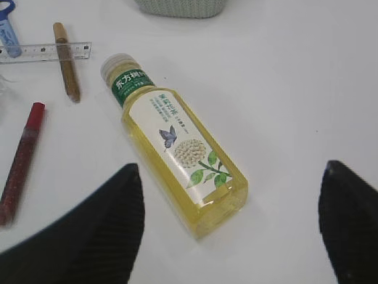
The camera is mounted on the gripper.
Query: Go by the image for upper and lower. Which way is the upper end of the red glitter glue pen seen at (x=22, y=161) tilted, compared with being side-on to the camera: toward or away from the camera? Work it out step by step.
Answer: Ends: upper (x=40, y=103); lower (x=2, y=225)
Axis, lower to upper (right, down, forward): [0.01, -0.87, 0.49]
Result: Away from the camera
